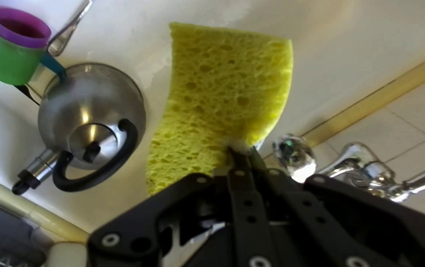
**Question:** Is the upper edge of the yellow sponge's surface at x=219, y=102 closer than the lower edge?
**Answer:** Yes

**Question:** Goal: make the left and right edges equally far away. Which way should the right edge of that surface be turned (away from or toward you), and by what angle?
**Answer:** Turn it 2° toward me

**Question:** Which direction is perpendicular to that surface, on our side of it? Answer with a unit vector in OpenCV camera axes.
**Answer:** x=0.02, y=0.31, z=-0.95

